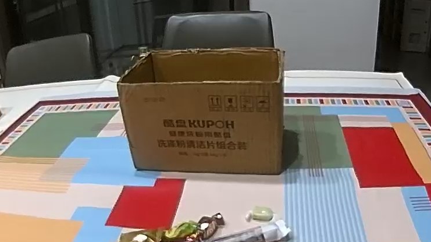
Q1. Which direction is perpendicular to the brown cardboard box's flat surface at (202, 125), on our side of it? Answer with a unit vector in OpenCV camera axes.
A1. (-0.20, 0.50, -0.85)

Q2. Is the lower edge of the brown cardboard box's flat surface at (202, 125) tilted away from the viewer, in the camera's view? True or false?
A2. true

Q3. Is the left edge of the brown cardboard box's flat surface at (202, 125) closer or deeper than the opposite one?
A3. deeper

